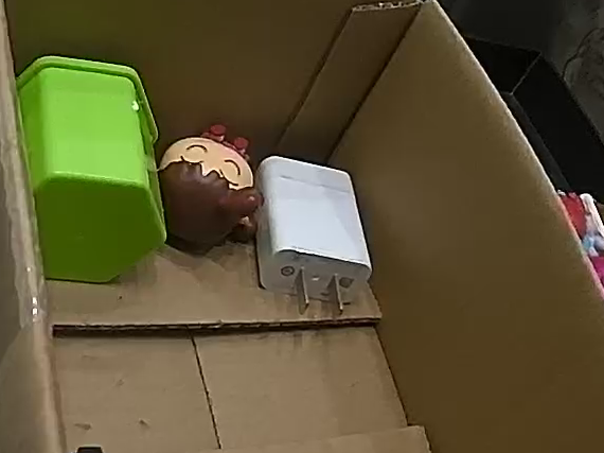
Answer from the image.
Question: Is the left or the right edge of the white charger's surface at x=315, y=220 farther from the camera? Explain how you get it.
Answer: Normal (right, down, forward): [0.35, -0.65, -0.68]
Result: the right edge

